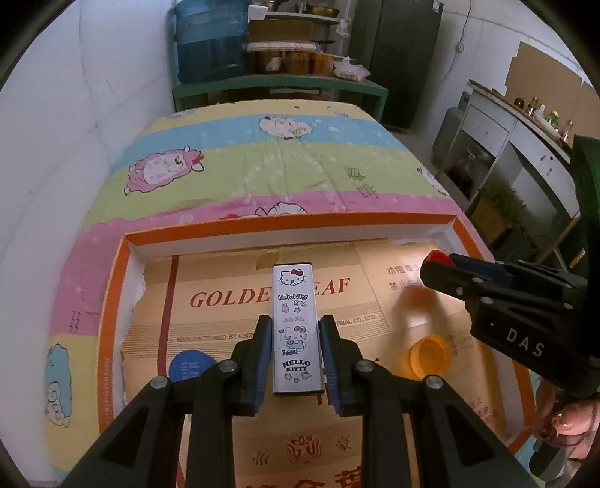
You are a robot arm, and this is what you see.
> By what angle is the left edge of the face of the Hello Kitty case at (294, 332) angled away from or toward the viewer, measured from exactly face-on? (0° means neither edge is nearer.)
3° toward the viewer.
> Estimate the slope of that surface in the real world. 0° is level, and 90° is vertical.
2°.
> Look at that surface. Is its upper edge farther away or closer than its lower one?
Farther away.
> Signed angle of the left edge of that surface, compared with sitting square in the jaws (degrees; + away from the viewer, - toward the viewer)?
-3
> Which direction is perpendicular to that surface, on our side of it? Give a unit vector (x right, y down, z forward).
[0.07, -0.67, -0.74]
